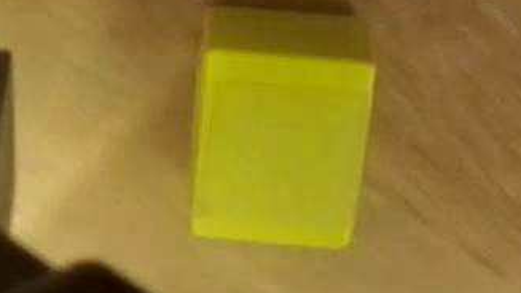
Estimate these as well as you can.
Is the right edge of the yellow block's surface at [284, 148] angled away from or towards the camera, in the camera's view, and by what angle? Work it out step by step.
Normal (right, down, forward): x=0.02, y=0.48, z=-0.88
Result: 3 degrees away

